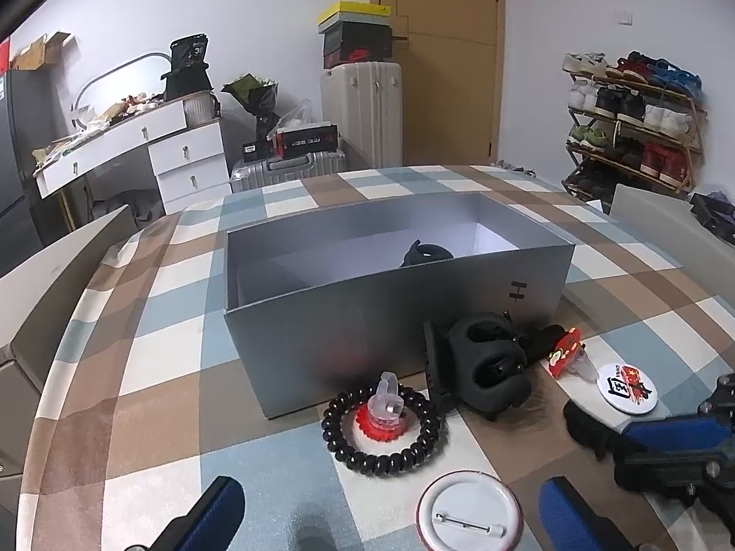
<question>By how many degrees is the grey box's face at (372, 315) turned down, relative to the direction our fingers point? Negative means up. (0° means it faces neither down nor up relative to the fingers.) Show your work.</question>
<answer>Normal (right, down, forward): (0.35, 0.44, -0.83)
Fingers: (0.06, 0.04, 1.00)
Result: 31</answer>
